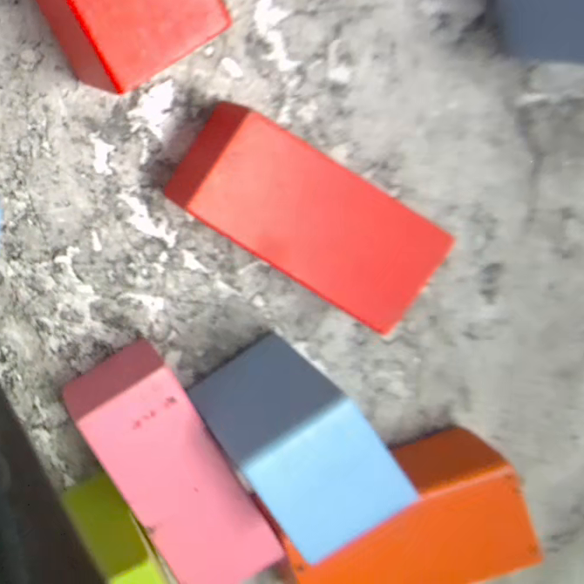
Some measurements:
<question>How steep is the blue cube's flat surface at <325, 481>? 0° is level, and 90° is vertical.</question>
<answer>1 degree</answer>
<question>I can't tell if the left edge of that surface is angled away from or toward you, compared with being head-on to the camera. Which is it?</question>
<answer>toward</answer>
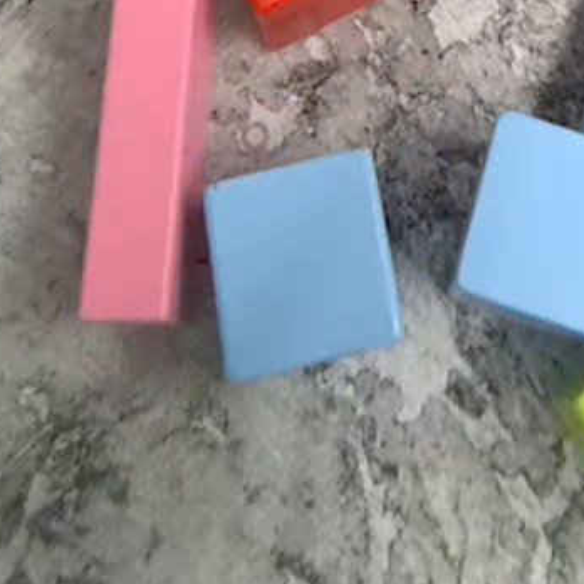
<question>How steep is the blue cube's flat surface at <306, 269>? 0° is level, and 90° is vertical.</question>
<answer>3 degrees</answer>
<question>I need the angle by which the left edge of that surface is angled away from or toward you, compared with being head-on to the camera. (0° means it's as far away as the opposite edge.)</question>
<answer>0 degrees</answer>
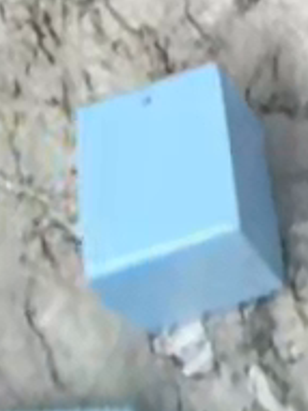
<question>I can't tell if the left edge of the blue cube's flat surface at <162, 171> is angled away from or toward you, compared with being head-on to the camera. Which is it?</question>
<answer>away</answer>
